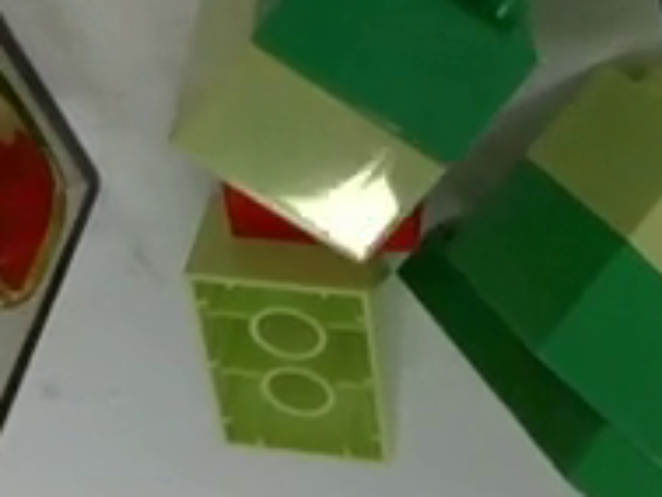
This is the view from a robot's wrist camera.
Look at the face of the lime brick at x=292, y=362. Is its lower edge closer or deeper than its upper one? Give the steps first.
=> Normal (right, down, forward): (-0.15, 0.74, -0.66)
Result: deeper
